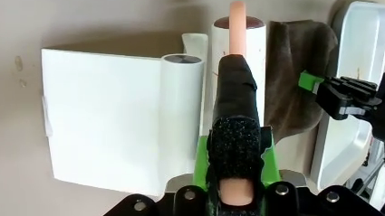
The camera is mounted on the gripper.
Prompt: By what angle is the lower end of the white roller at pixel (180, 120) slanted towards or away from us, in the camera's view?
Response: 24° away

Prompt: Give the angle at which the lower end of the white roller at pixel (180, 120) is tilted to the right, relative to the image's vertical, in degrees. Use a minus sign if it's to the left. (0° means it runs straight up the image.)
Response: -5

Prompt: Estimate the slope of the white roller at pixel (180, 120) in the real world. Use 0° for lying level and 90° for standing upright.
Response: 1°

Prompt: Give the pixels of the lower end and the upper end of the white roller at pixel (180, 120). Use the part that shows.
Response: (174, 186) and (186, 54)

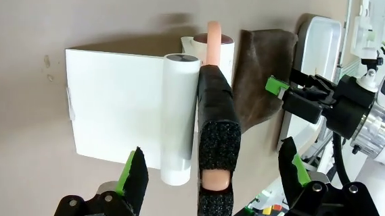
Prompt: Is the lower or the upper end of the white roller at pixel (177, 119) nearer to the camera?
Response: upper

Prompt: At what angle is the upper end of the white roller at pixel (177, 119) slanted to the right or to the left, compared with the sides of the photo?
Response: 3° right

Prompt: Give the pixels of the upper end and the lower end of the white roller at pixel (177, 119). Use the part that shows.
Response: (181, 54) and (175, 185)

